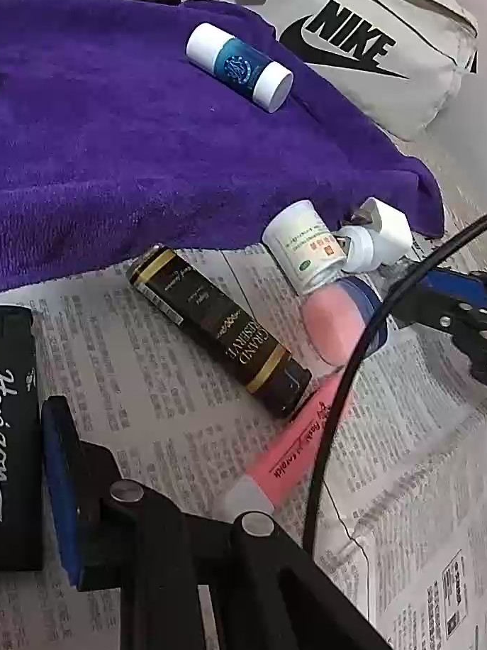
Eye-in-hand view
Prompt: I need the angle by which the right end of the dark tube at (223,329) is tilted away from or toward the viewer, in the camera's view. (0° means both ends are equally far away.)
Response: Away from the viewer by 2 degrees.

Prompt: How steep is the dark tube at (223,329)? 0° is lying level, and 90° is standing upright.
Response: 1 degree.

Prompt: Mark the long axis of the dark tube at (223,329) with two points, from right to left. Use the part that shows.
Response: (305,402) and (137,259)

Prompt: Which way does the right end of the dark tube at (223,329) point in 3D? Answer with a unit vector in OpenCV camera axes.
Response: x=0.78, y=0.63, z=0.06

